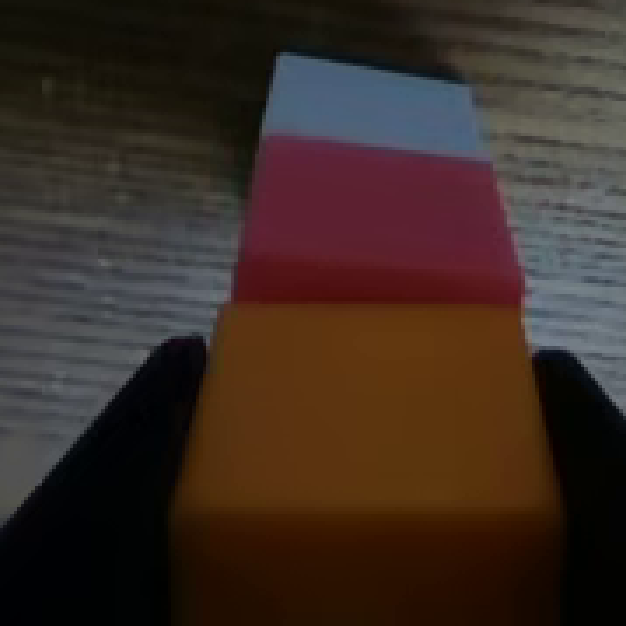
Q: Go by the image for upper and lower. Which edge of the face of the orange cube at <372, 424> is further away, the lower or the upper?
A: upper
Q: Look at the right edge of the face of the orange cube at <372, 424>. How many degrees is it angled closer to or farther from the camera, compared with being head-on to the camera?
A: farther by 5 deg
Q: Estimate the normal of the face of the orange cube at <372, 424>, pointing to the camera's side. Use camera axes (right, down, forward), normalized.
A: x=0.03, y=-0.82, z=-0.57
